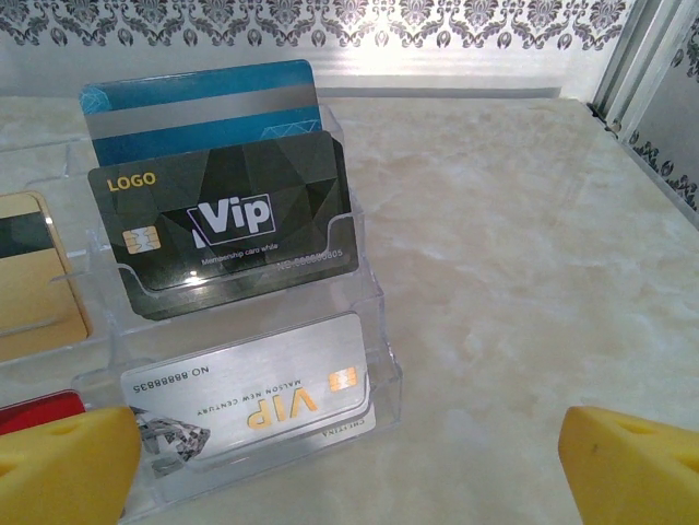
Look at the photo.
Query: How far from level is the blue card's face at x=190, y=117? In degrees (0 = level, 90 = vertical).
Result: 50°
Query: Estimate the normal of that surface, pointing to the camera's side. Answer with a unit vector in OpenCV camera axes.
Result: x=0.27, y=0.06, z=-0.96
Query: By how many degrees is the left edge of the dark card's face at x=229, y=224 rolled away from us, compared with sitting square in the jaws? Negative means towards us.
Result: -16
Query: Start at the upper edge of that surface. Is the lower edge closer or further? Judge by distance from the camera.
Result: Further
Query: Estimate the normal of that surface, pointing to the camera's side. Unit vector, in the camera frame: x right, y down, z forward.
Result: x=0.28, y=0.23, z=-0.93
